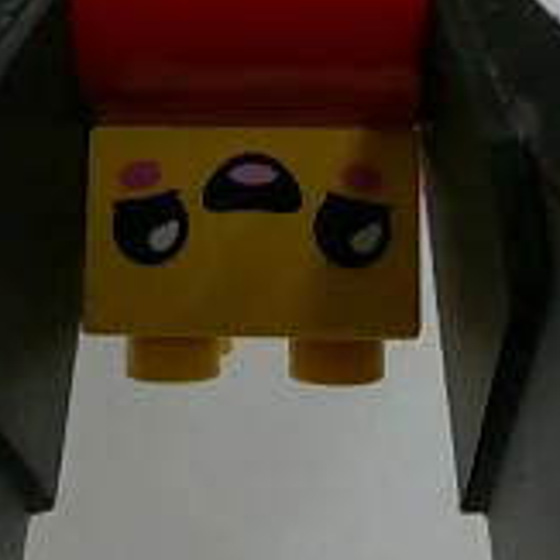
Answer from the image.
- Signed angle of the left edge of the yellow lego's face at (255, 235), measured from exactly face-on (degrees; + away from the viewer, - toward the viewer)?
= 4
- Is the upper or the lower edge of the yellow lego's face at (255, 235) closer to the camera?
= upper
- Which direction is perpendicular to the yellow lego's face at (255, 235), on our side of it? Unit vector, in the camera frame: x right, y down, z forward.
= (-0.05, 0.25, -0.97)
